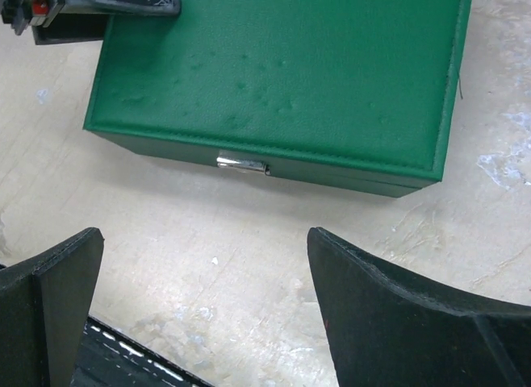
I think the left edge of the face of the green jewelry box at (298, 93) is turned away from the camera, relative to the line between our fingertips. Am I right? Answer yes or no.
yes
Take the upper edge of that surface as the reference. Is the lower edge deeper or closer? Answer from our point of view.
closer
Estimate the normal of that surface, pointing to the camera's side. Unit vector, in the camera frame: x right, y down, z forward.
[-0.08, -0.11, -0.99]
